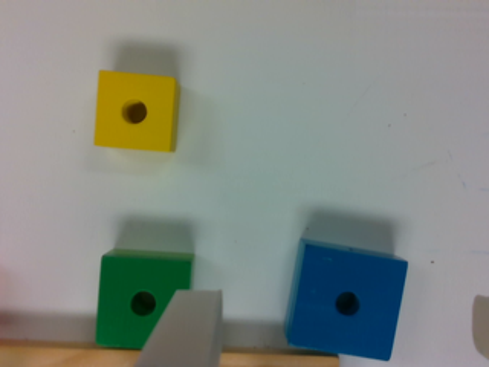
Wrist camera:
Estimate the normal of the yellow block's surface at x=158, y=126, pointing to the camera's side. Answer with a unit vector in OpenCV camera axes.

x=0.01, y=0.05, z=-1.00

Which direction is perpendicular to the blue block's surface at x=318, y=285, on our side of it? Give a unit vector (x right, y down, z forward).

x=0.02, y=0.05, z=-1.00

